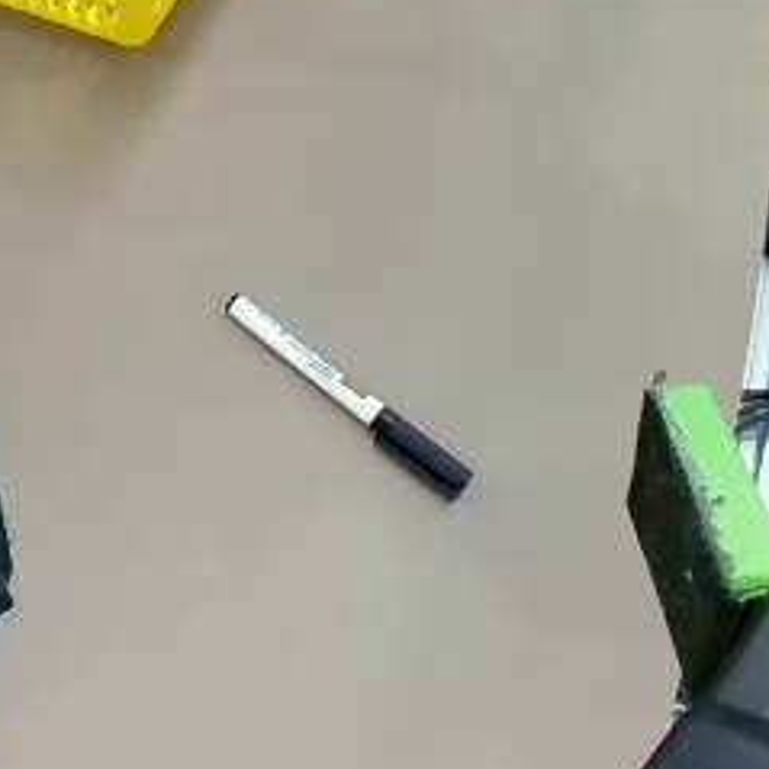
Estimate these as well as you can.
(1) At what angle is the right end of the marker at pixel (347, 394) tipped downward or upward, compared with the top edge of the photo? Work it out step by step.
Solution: Ends: right (464, 488); left (231, 298)
Result: down by 39 degrees
